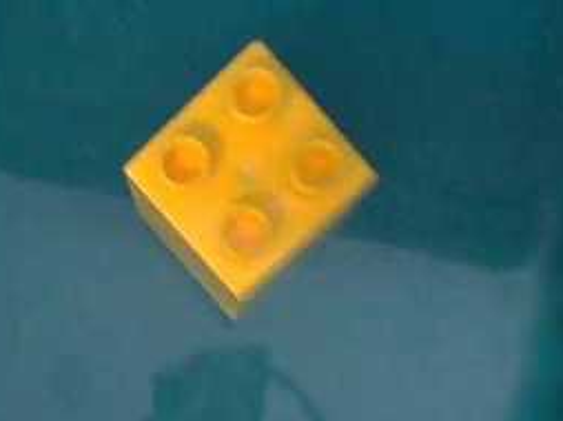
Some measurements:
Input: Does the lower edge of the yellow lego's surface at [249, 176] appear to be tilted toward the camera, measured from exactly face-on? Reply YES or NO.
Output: YES
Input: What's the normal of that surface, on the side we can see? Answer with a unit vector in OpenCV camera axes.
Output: (0.07, -0.22, -0.97)
